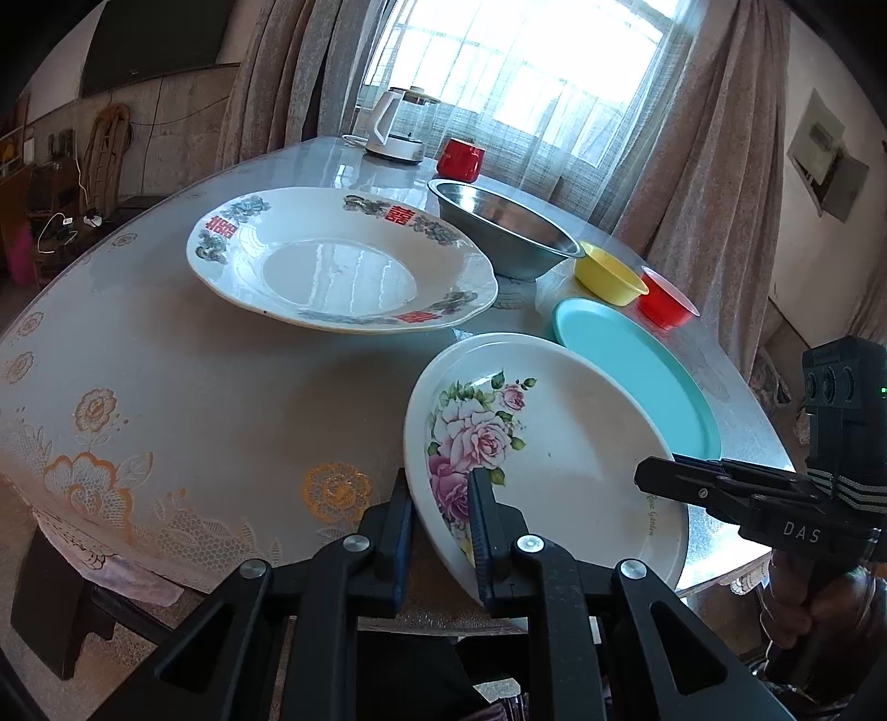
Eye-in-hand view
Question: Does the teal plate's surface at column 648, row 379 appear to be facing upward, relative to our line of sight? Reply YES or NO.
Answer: YES

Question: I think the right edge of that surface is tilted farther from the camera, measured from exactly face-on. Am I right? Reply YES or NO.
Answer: YES

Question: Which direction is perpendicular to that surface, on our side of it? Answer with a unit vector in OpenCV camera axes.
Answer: (0.33, -0.70, -0.64)

